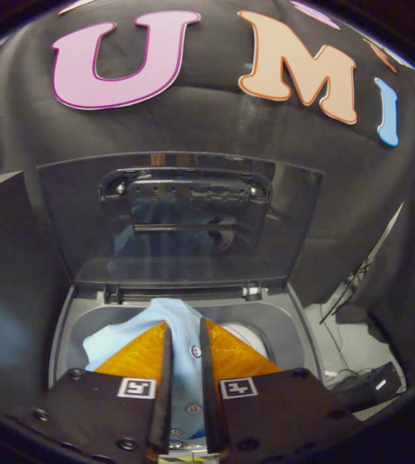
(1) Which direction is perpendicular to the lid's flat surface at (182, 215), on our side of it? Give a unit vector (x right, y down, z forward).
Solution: [0.15, 0.54, -0.83]
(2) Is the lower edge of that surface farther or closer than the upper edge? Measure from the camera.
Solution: farther
